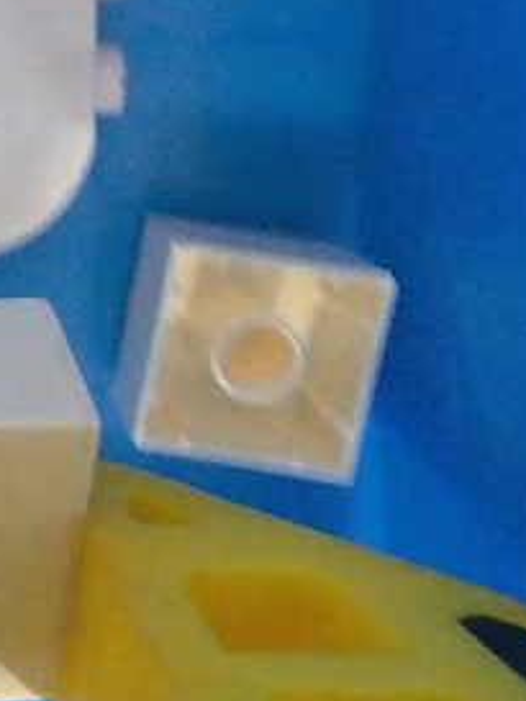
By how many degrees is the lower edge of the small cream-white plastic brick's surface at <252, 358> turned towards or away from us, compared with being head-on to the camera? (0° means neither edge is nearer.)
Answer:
Away by 17°.
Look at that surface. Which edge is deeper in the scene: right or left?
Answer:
Right.
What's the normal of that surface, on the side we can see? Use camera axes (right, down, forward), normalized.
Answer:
x=0.22, y=0.28, z=-0.93
